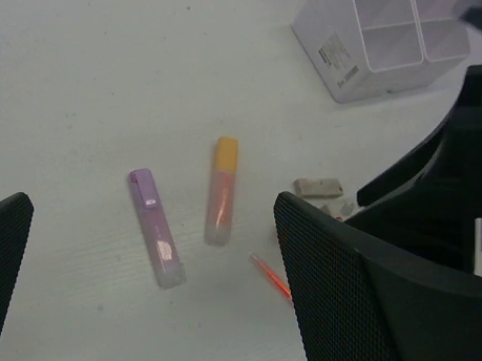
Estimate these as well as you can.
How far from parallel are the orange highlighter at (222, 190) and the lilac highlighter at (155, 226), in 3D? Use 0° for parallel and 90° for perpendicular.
27 degrees
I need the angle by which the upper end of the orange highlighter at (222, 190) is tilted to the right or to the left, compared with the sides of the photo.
To the right by 7 degrees
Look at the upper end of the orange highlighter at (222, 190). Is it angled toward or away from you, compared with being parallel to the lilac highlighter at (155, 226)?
Away from me
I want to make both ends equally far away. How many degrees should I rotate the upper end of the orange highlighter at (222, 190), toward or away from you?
Turn it toward me by 22 degrees
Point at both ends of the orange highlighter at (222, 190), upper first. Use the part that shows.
(229, 137) and (216, 245)
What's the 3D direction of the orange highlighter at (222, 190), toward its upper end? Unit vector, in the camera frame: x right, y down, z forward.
x=0.10, y=-0.91, z=0.40
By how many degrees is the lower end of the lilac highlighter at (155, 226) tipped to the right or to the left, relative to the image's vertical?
To the right by 16 degrees
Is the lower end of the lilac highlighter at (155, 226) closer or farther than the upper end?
Closer
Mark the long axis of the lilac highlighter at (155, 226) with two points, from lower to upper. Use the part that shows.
(172, 286) and (138, 169)
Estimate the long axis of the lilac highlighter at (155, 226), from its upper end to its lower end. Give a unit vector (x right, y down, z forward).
x=0.33, y=0.92, z=-0.20
